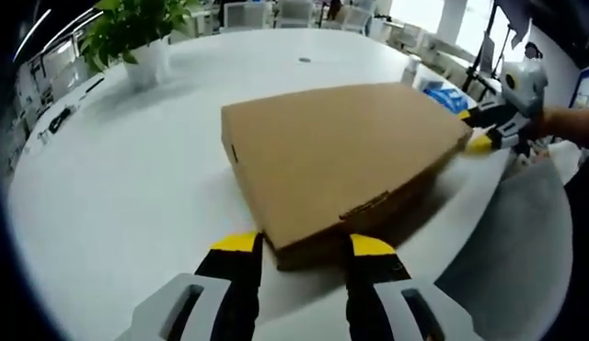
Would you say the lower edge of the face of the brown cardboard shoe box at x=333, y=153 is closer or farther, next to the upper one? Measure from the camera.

closer

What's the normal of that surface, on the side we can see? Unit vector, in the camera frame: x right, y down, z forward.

x=0.04, y=-0.64, z=-0.77

